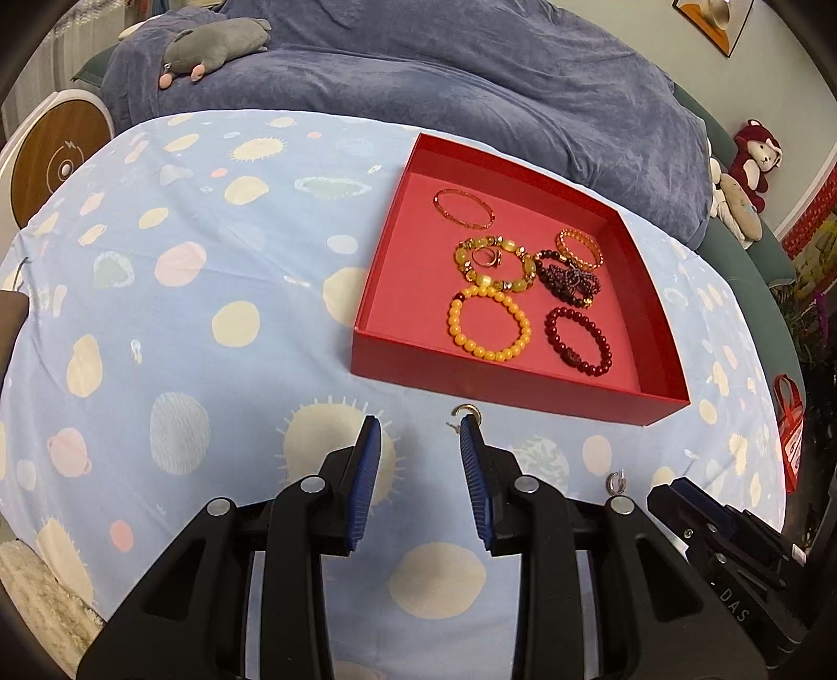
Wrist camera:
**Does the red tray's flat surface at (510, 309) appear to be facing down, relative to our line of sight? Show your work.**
Normal (right, down, forward): [0.22, -0.50, -0.84]
Result: no

